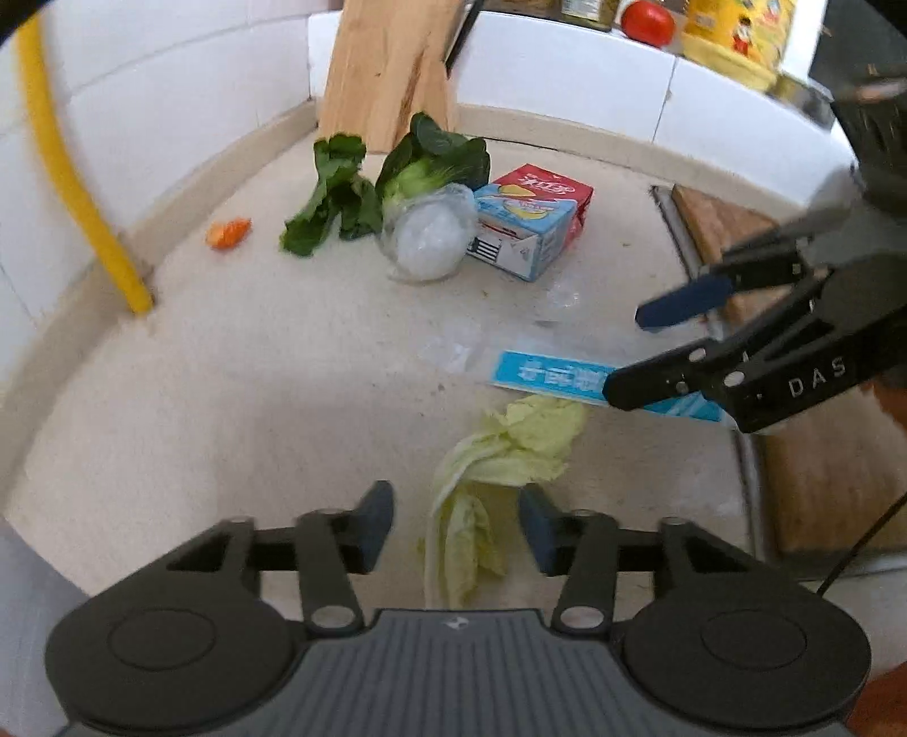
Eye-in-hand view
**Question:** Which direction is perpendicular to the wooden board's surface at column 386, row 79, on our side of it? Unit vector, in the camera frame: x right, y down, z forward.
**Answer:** x=-0.13, y=0.75, z=-0.65

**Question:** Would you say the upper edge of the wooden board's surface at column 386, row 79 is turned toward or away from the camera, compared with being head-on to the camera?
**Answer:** Toward.

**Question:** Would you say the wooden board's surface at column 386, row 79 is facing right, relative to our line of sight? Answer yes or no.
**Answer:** No.

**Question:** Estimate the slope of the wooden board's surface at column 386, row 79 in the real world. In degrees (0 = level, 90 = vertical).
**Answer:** 89°.

